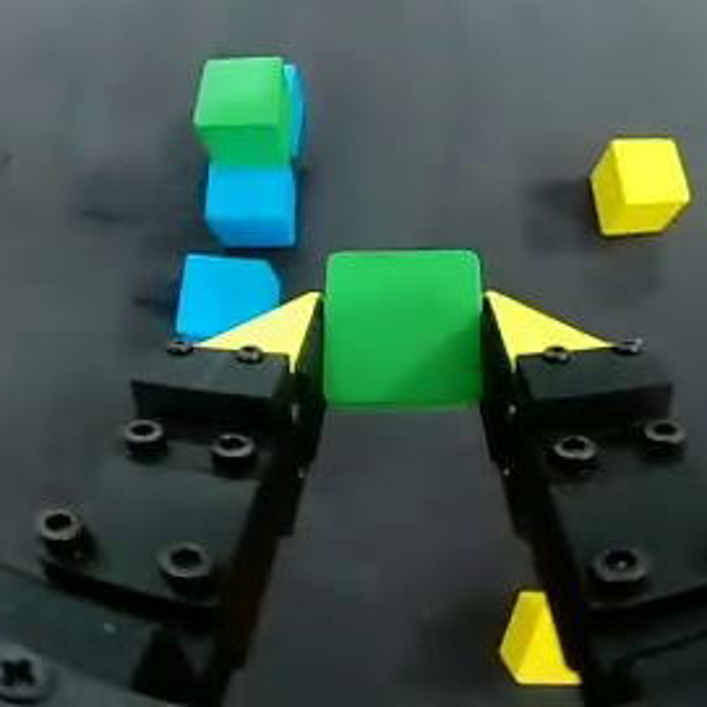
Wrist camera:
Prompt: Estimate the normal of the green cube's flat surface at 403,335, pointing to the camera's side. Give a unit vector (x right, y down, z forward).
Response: (-0.09, -0.15, -0.98)

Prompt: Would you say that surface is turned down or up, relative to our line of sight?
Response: Up

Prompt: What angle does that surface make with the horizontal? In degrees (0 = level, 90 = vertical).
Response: 2 deg

